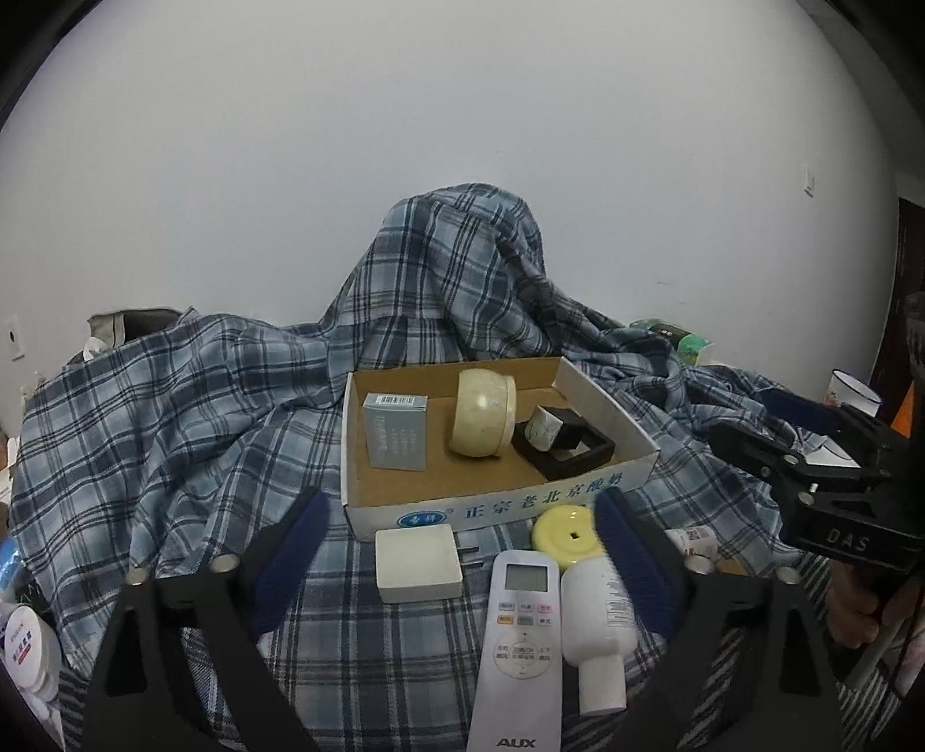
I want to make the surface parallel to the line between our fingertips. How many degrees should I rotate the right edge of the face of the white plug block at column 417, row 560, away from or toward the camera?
turn it 1° toward the camera

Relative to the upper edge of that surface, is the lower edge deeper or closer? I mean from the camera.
closer

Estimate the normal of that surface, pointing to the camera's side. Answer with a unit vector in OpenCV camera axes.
(0.04, -0.88, -0.47)

